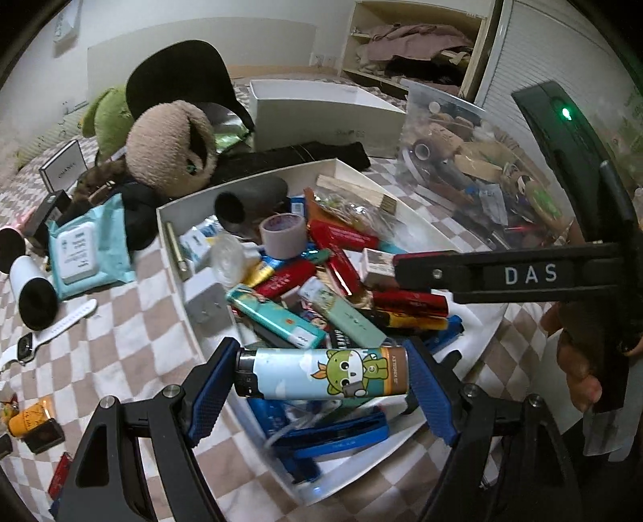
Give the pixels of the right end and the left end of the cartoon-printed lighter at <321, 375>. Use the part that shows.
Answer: <408, 369> and <234, 372>
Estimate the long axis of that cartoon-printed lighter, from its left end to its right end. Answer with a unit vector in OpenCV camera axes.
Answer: x=1.00, y=-0.01, z=0.02
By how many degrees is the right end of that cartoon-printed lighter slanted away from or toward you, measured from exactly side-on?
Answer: 1° away
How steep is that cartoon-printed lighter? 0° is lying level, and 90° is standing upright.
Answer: 6°
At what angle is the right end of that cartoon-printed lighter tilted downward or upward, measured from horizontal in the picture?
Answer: 1° up
